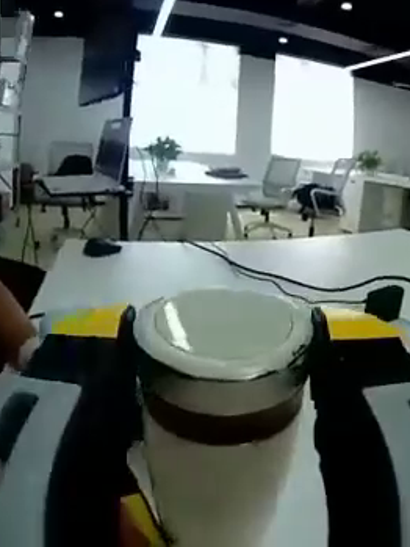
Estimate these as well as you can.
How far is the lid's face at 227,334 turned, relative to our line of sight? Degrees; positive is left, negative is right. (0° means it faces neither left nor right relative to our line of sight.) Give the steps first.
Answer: Normal (right, down, forward): (0.03, -0.87, -0.49)
Result: -5
